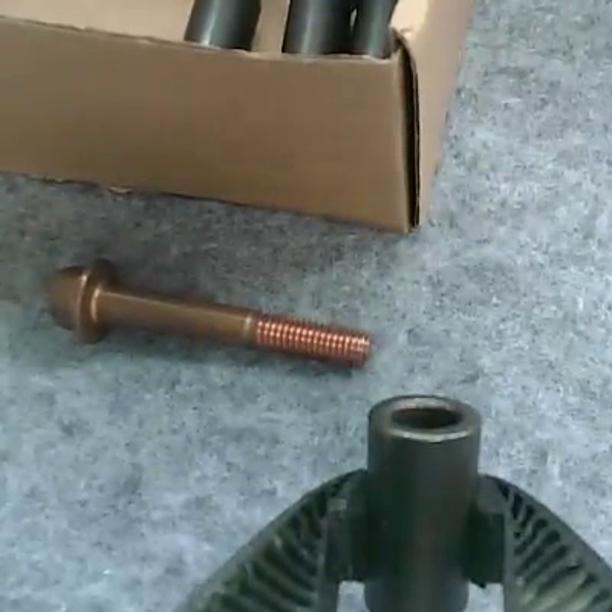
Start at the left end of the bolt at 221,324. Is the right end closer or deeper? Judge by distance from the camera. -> Closer
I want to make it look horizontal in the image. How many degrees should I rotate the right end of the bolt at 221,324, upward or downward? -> Turn it upward by 10 degrees
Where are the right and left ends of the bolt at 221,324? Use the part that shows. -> 371,349 and 46,294
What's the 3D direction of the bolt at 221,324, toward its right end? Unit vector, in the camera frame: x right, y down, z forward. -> x=0.97, y=0.17, z=-0.18
